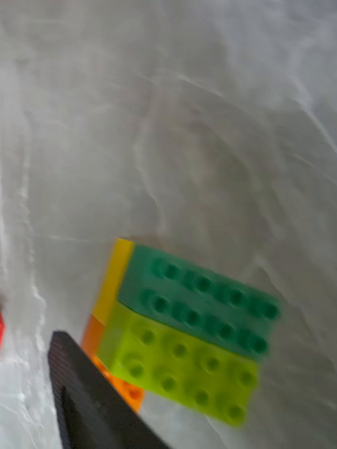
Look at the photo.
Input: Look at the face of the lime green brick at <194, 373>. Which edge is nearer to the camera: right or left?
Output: Left
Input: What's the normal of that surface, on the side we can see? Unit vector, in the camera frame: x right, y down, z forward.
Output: x=0.55, y=0.04, z=-0.83
